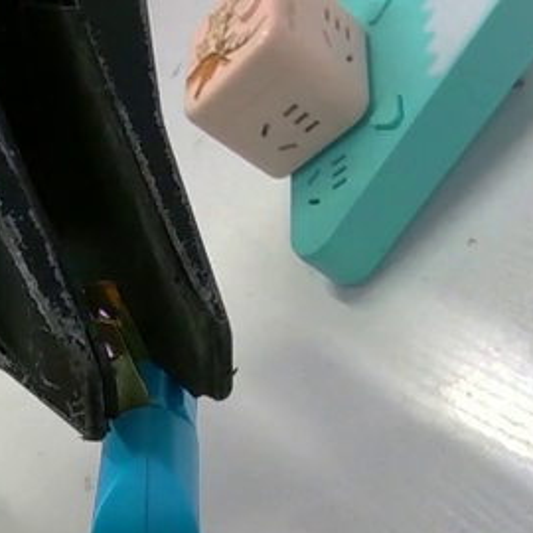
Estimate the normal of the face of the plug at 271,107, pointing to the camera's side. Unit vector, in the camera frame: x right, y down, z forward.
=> x=-0.01, y=0.77, z=-0.64
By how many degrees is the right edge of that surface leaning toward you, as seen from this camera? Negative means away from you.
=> 0
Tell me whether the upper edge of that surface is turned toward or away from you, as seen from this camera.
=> toward me
